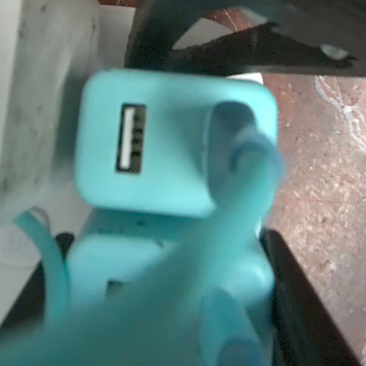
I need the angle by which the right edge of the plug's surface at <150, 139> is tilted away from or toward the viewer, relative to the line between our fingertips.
Toward the viewer by 4°
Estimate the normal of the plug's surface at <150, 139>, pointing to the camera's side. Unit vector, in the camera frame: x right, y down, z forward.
x=-0.03, y=0.15, z=-0.99
